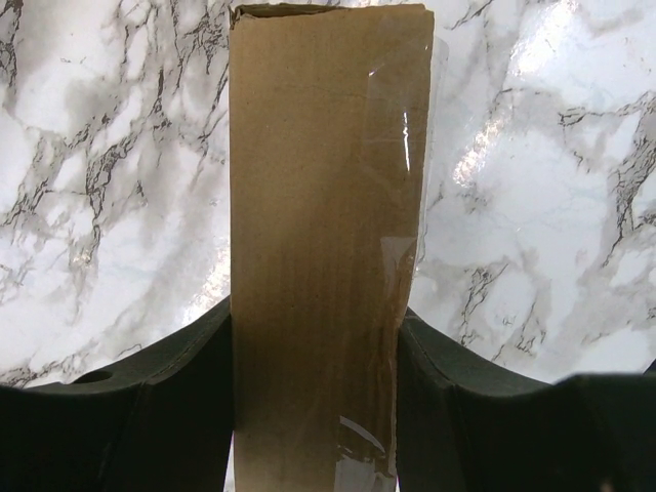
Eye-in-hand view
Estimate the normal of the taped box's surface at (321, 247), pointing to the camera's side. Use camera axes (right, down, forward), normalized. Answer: (-0.12, 0.16, -0.98)
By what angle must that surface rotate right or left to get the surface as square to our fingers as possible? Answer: Turn it 8° right.
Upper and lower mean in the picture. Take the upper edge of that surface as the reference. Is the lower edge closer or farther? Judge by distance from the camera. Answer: Farther.
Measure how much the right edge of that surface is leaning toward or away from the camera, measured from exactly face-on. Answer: 8° toward the camera.
